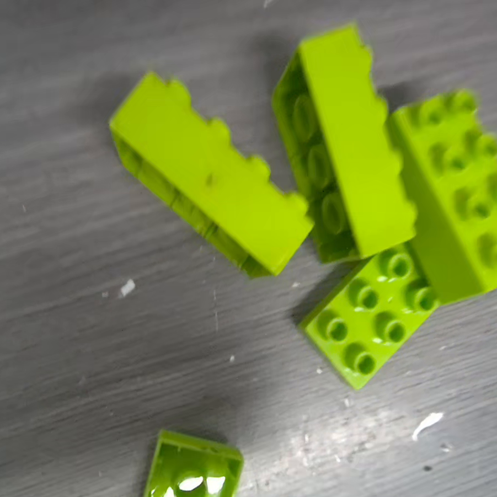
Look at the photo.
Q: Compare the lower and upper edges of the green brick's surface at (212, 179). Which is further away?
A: the upper edge
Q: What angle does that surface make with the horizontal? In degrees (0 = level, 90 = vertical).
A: 1 degree
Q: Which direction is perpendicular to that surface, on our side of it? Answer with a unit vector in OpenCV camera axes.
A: x=0.21, y=-0.11, z=-0.97
